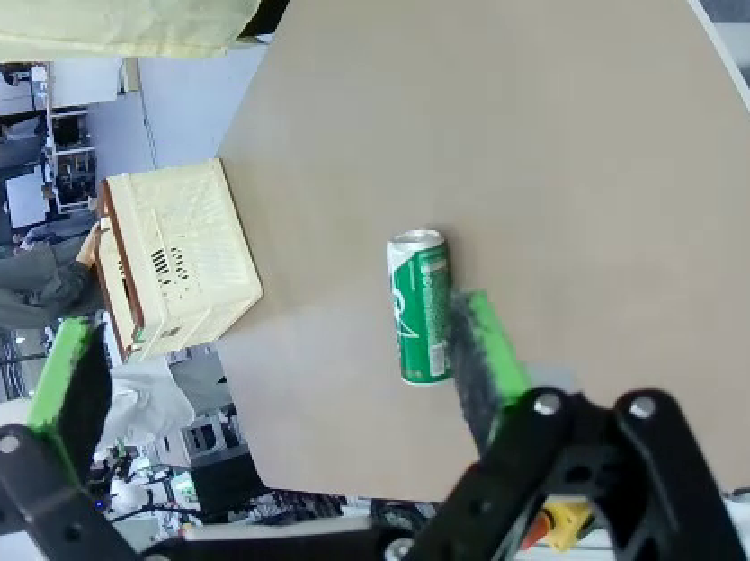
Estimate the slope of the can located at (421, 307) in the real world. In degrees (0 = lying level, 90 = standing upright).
3°
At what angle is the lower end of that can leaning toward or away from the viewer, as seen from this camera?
20° away
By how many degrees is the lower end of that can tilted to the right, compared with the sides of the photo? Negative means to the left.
2
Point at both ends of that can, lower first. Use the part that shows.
(423, 384) and (418, 230)
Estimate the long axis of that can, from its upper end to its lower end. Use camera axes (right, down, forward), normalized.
x=0.06, y=0.95, z=0.30
